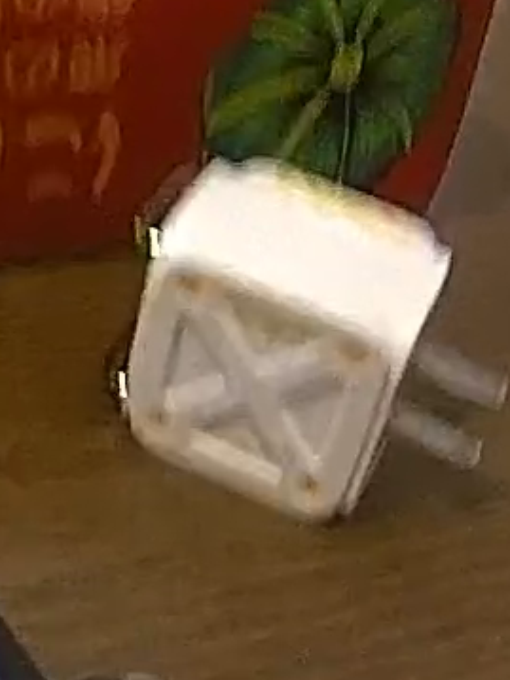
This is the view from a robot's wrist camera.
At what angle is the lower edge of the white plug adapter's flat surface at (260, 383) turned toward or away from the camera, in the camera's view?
away from the camera by 35°

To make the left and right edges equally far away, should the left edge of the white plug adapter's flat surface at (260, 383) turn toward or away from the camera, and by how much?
turn it toward the camera by 23°

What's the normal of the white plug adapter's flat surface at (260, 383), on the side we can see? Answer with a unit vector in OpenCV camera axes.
(-0.33, 0.52, -0.79)

